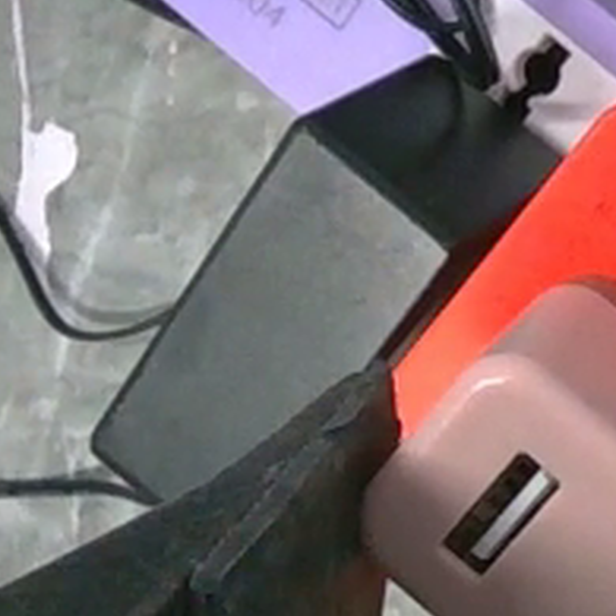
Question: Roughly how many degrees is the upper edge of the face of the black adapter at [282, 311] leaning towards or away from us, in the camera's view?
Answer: towards by 9 degrees

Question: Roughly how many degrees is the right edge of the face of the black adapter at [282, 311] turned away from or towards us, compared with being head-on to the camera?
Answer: towards by 28 degrees

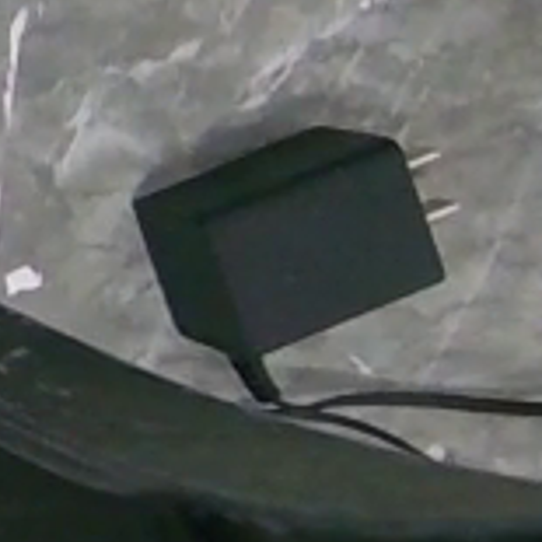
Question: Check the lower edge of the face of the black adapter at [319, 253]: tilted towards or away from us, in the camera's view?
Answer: away

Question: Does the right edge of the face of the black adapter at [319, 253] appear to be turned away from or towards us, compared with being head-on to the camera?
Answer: away

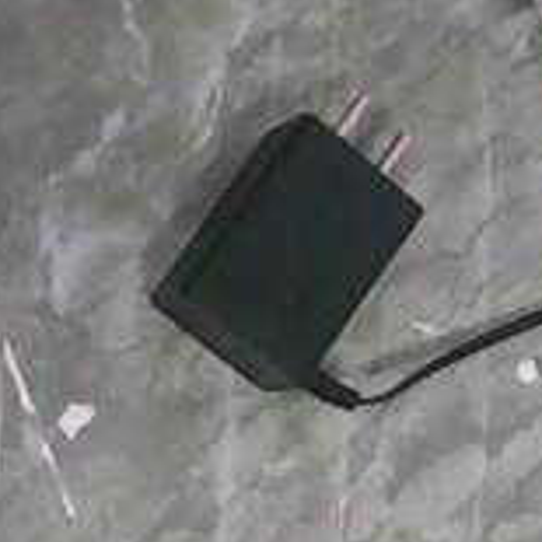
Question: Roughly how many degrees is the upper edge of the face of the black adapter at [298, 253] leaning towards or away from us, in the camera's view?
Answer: away by 5 degrees

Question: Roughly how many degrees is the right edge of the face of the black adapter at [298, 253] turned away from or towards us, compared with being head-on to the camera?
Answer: away by 23 degrees

